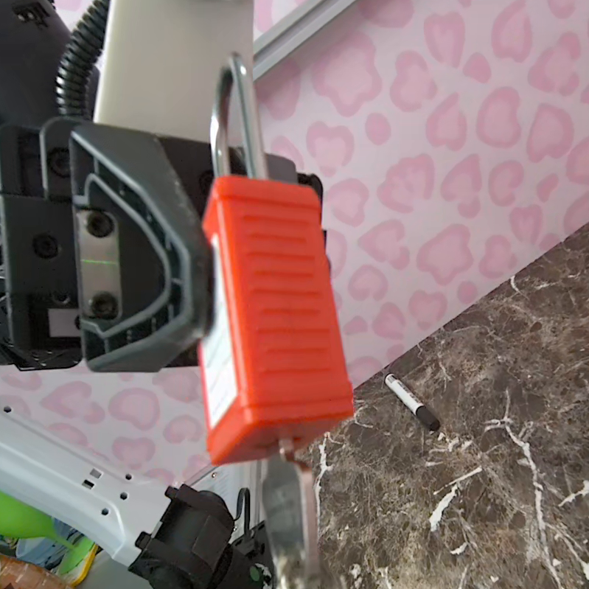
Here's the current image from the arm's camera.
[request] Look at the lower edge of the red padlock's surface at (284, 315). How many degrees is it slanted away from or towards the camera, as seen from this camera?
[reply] Towards the camera by 23°
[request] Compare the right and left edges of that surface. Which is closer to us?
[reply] The left edge
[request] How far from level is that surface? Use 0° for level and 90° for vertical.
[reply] 64°
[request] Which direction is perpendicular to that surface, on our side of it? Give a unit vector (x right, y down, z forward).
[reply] (0.23, -0.42, -0.88)
